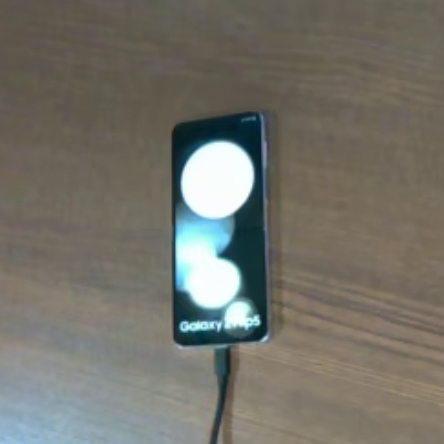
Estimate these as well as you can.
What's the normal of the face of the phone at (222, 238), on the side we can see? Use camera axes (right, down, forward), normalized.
[-0.44, -0.25, -0.86]
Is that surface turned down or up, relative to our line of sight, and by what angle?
14 degrees up
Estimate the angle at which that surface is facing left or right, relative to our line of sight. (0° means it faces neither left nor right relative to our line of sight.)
27 degrees left
